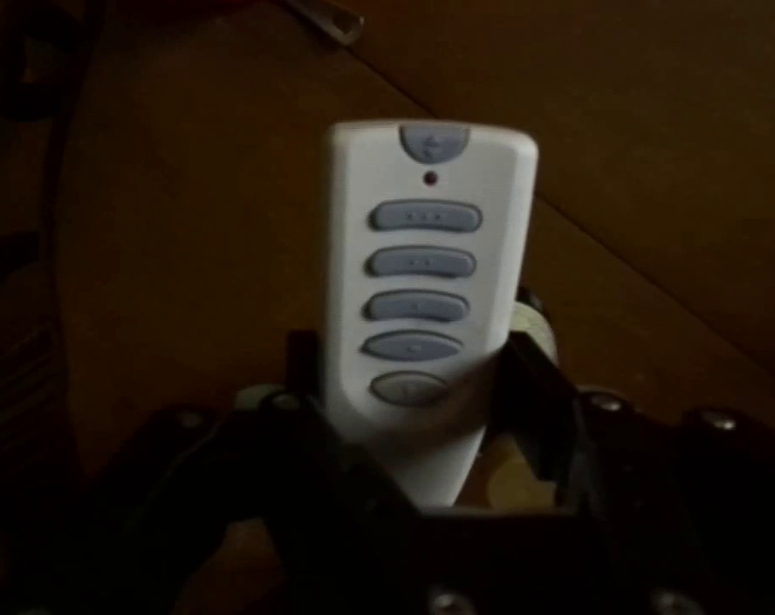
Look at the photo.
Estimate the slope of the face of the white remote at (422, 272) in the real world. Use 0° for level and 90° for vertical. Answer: 15 degrees.
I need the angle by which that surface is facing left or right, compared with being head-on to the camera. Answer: Right by 14 degrees.
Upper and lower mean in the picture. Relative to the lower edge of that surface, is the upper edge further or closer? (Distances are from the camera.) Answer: Closer.
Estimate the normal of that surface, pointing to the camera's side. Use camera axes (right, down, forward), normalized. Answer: (0.17, 0.36, -0.92)
